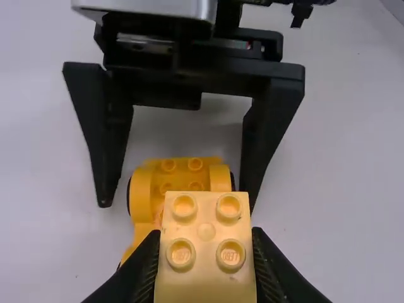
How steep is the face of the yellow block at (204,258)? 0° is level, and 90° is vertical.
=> 1°
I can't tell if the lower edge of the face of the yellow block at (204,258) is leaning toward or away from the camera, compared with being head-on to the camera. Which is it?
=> toward the camera
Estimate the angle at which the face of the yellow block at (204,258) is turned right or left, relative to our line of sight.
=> left by 1°
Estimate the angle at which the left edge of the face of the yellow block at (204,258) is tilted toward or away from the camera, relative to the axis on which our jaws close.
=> 0°
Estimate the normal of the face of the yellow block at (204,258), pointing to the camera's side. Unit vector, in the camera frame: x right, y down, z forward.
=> [-0.02, -0.57, -0.82]
